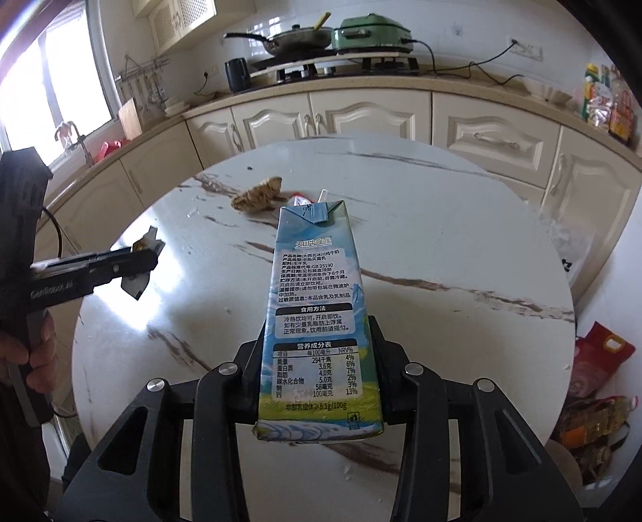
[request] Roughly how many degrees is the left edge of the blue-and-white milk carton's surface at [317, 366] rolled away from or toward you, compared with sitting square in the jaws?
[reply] 4 deg away
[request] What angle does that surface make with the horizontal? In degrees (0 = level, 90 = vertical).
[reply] 6 deg
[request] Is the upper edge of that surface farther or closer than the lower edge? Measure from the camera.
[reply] farther
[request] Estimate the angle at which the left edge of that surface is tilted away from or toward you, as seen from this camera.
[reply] 4 deg away
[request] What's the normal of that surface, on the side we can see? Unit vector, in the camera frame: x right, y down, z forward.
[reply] [-0.05, -0.72, -0.69]
